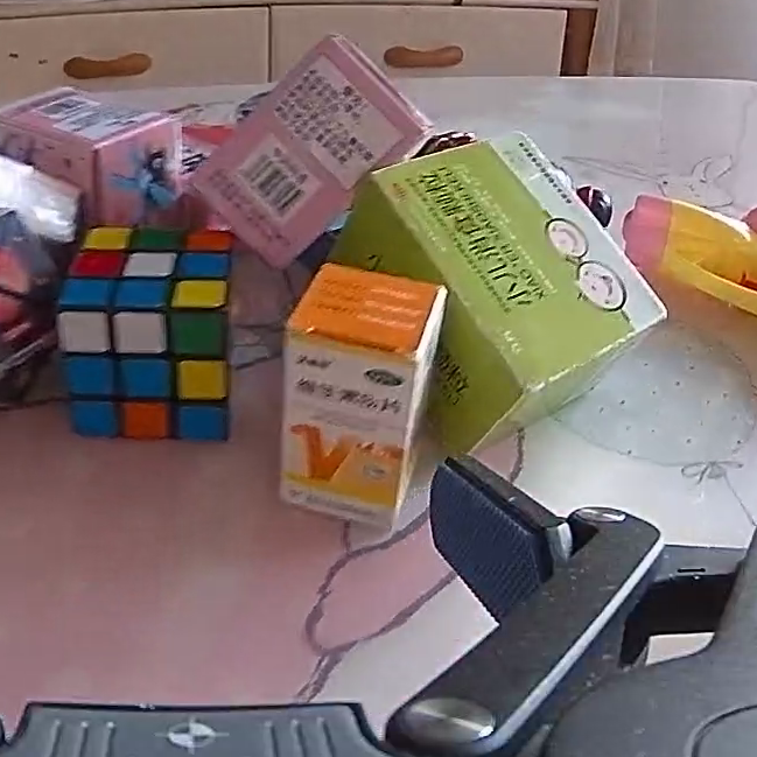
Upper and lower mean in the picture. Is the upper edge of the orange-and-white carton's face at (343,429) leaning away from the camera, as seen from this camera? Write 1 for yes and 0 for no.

0

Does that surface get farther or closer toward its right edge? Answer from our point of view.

Closer.

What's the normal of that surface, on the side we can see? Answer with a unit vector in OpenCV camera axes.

(-0.22, 0.56, -0.80)

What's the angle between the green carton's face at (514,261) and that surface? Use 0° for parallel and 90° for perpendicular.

67°.

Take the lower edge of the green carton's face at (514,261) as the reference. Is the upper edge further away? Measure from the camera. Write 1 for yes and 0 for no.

1

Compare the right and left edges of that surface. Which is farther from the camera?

Right.

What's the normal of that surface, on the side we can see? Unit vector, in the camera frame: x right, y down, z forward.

(0.27, -0.42, -0.87)

